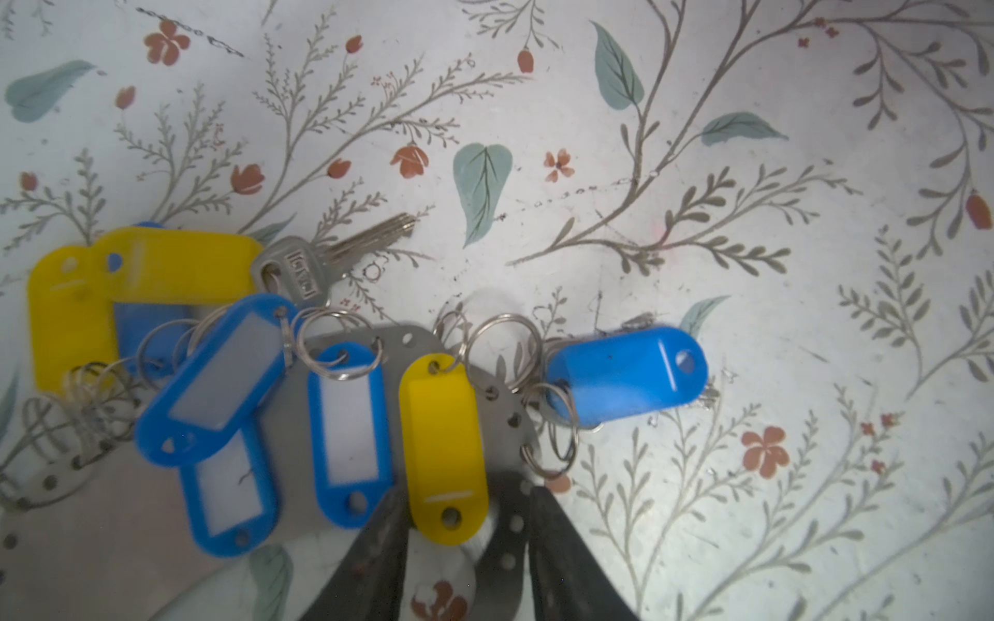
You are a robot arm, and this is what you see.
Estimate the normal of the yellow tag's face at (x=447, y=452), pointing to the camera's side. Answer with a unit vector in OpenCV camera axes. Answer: (0.09, -0.12, -0.99)
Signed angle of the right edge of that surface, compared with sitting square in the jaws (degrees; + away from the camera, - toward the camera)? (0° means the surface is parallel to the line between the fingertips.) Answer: 0
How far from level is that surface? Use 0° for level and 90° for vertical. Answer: 2 deg
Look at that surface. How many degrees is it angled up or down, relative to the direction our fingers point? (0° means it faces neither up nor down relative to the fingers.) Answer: up by 34 deg
